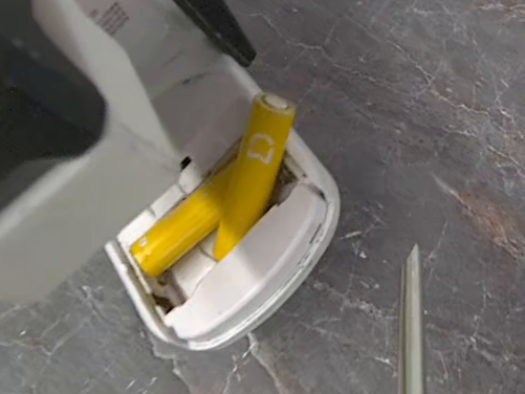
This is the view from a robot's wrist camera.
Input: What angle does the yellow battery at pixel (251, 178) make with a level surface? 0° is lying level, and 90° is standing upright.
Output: 42 deg.
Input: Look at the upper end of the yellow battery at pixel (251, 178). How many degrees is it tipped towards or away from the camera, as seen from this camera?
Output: Towards the camera by 17 deg.
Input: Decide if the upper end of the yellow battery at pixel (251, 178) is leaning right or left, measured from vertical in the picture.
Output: Right.
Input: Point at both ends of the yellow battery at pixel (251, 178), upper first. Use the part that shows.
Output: (280, 97) and (222, 260)
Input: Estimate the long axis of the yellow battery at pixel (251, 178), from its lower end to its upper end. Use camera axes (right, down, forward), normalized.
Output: [0.33, -0.89, -0.30]
